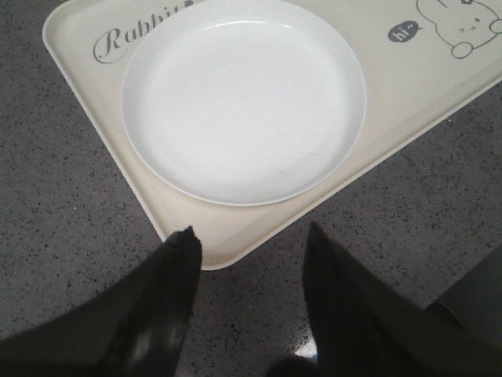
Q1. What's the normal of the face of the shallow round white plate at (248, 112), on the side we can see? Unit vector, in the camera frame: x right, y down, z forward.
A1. x=0.00, y=-0.33, z=-0.94

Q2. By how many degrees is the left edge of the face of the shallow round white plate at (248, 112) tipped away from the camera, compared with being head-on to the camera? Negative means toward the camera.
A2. 0

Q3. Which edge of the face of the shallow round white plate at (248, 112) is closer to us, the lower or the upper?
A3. the lower edge

